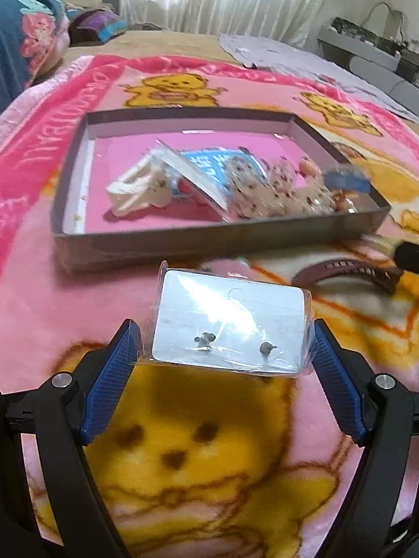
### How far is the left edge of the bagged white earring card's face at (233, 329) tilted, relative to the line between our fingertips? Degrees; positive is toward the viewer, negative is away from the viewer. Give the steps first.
Normal (right, down, forward): [0.05, -0.42, -0.90]
Line between the fingertips: [1.00, 0.01, -0.03]
Result: 4

